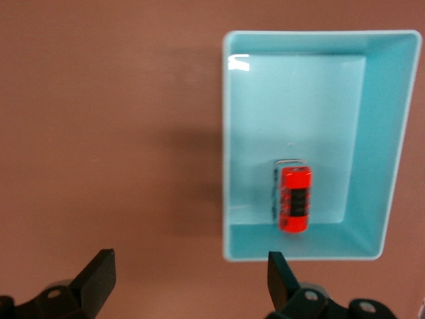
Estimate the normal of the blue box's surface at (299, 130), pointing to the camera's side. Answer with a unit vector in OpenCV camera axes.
x=0.02, y=0.22, z=-0.98

